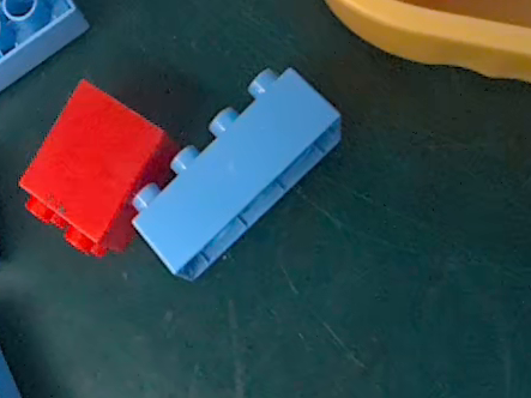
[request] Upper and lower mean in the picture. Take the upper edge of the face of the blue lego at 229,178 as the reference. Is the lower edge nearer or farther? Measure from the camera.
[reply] Nearer
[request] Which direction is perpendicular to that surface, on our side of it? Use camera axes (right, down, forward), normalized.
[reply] (-0.06, -0.21, -0.98)
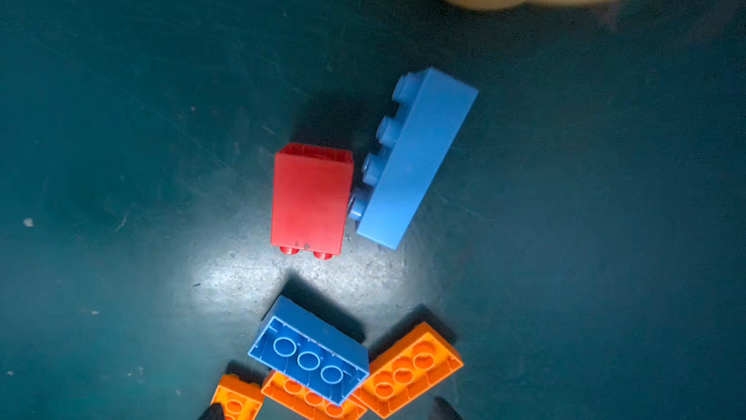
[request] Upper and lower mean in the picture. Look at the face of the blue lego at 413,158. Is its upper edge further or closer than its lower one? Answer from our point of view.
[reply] Closer
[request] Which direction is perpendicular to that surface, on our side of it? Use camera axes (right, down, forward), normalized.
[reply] (0.04, 0.31, -0.95)
